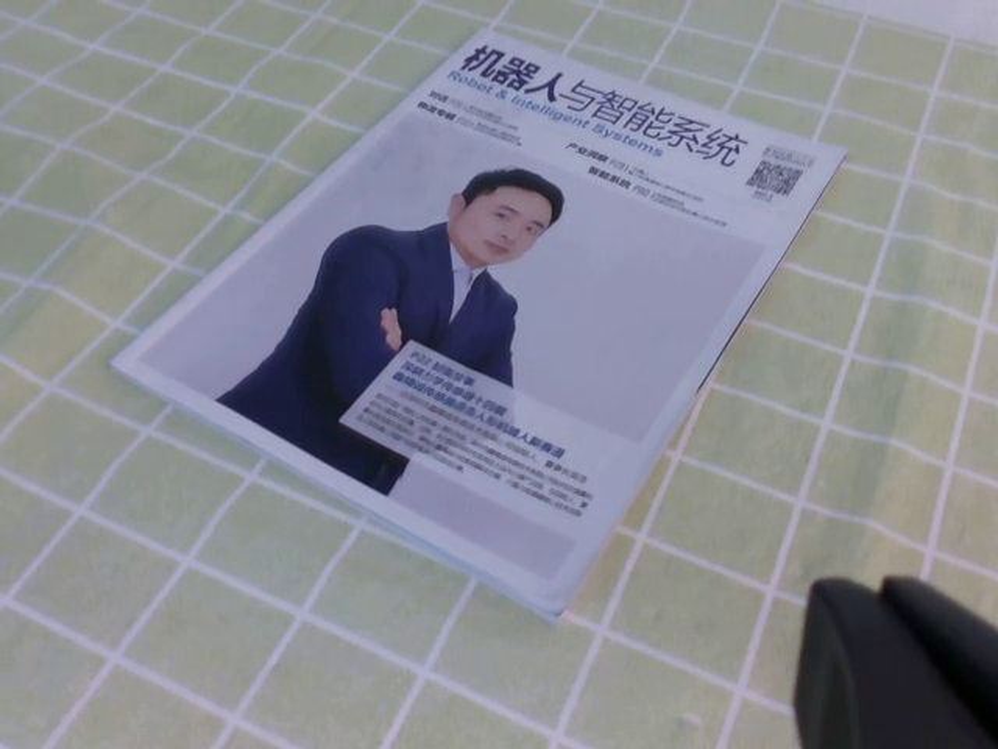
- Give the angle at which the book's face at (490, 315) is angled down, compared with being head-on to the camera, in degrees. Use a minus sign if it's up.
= -41
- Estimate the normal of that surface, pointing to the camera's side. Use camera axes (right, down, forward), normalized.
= x=0.01, y=-0.61, z=-0.80
